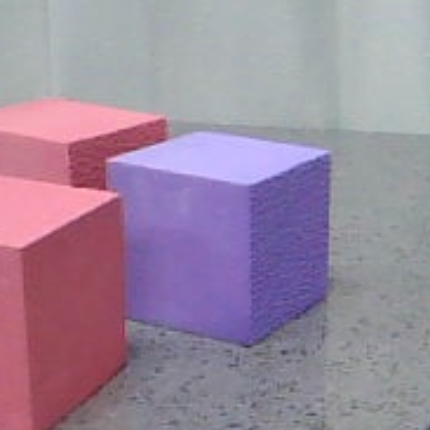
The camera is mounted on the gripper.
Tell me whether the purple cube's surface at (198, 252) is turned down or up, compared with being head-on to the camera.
Down
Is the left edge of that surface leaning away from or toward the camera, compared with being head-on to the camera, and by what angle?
34° away
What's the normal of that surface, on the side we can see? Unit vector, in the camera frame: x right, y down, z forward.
(-0.53, 0.25, -0.81)
